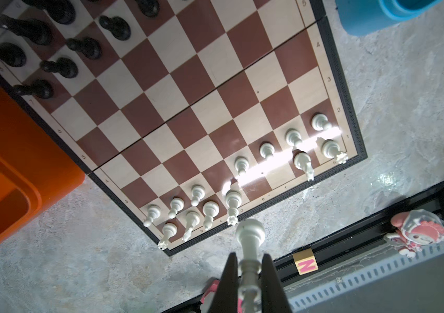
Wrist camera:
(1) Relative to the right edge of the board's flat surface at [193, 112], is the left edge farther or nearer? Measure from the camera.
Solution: Farther
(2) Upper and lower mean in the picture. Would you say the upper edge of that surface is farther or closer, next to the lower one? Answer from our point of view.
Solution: Closer
